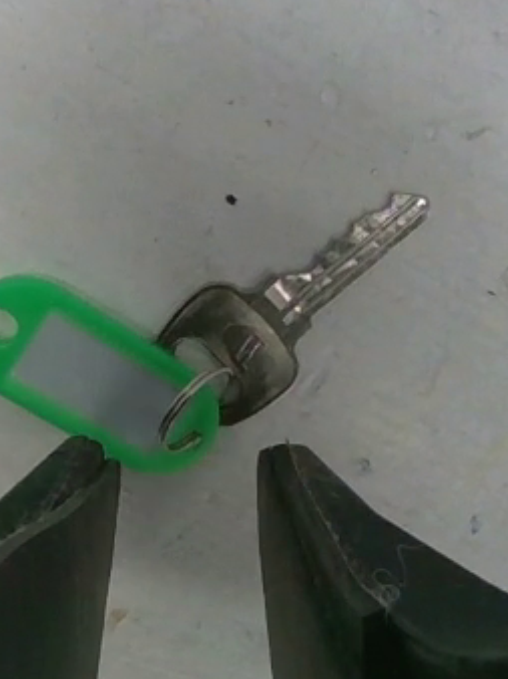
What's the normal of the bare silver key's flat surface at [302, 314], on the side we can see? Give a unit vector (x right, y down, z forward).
x=0.18, y=0.35, z=-0.92
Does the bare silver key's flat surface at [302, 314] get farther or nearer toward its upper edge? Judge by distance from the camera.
nearer
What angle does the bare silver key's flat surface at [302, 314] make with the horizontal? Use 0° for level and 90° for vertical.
2°
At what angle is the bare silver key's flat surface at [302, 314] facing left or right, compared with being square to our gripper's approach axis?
right by 8°
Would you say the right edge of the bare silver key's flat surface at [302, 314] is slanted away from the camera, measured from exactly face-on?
yes
